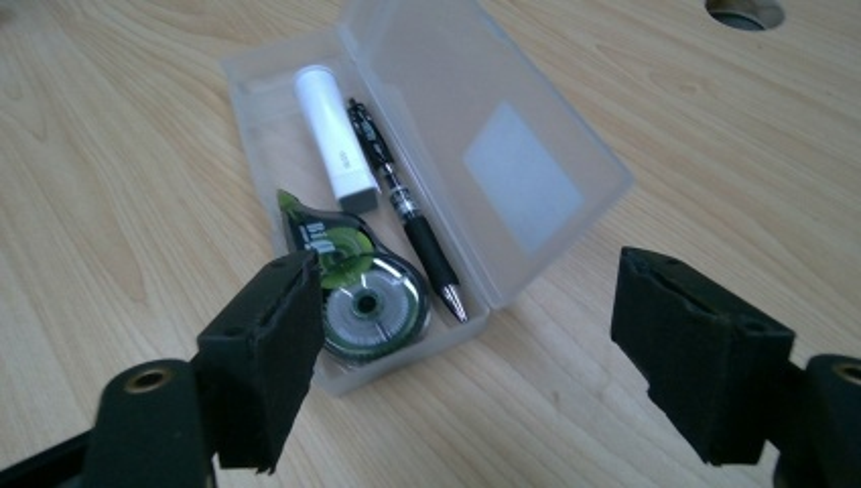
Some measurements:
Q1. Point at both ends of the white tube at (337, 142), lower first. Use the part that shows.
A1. (364, 212) and (307, 66)

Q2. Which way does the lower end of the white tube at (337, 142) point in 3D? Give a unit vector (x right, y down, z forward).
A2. (0.37, 0.80, -0.47)

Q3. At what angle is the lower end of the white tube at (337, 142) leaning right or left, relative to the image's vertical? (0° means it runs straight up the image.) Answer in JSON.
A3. {"direction": "right", "degrees": 21}

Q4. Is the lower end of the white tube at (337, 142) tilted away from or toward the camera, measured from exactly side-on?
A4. toward

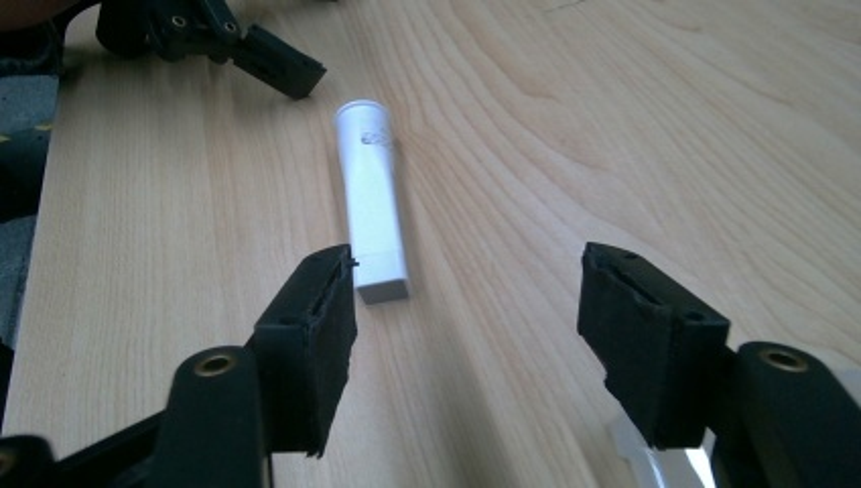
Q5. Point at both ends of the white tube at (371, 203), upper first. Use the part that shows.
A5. (358, 100) and (383, 302)

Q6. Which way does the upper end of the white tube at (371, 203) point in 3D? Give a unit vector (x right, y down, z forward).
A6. (-0.17, -0.86, 0.49)

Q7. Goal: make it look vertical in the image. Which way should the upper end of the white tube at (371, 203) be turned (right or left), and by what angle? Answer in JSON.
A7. {"turn": "right", "degrees": 7}

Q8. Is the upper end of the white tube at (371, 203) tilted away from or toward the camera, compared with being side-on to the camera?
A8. away

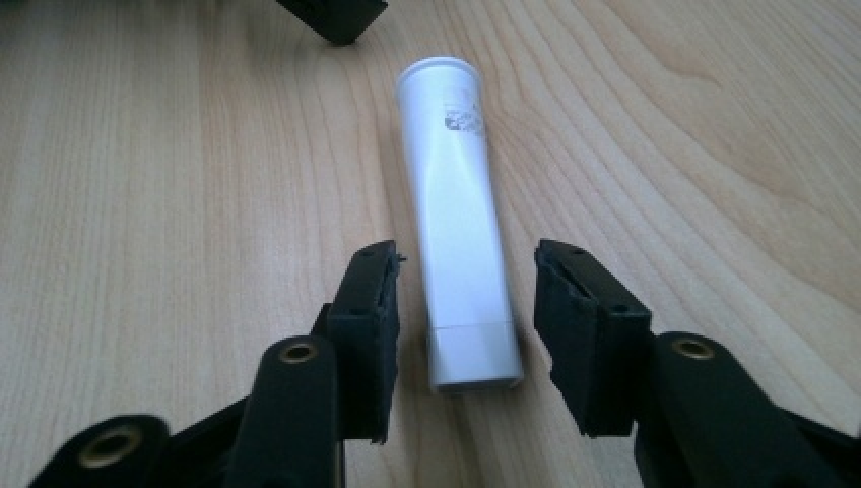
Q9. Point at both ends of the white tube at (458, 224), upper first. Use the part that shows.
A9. (433, 58) and (484, 386)

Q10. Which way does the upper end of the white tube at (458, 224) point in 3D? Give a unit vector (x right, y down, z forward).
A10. (-0.11, -0.90, 0.42)

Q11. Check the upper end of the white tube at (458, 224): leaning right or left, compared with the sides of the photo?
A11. left

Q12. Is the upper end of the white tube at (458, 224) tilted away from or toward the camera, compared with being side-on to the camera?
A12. away

